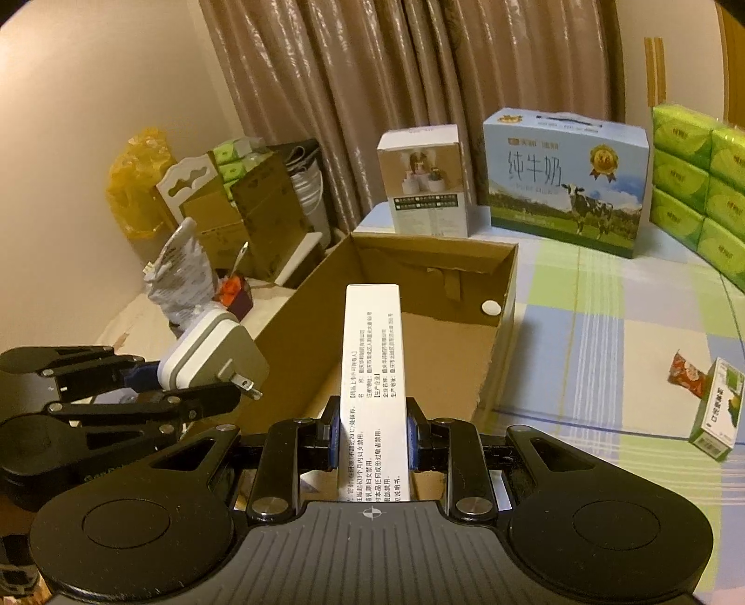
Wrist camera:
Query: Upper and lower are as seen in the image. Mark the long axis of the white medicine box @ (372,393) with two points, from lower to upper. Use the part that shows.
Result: (373,502) and (372,283)
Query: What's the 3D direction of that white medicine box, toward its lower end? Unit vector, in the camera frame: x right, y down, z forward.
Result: [0.01, 0.78, -0.63]
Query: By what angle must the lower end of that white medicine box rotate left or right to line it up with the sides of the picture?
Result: 0°
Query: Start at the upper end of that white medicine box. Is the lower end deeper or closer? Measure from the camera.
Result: closer
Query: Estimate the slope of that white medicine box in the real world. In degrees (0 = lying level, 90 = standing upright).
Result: 10°
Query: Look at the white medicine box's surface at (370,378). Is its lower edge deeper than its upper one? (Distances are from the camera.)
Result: no
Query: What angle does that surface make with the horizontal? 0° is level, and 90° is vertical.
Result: 15°
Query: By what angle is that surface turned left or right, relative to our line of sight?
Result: 2° left
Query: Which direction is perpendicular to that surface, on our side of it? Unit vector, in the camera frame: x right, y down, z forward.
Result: [-0.02, -0.63, -0.77]
